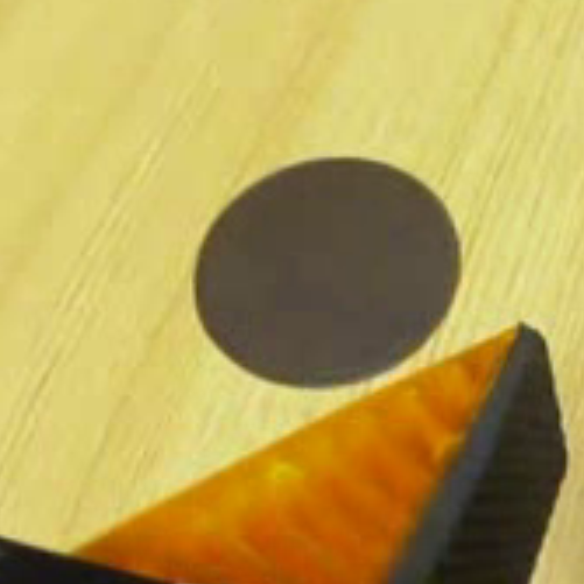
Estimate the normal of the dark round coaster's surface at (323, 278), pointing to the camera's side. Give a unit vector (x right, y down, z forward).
x=-0.40, y=-0.40, z=-0.82

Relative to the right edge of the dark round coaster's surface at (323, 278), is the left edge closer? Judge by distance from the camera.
Nope.

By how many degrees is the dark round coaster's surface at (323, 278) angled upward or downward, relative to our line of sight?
27° upward.

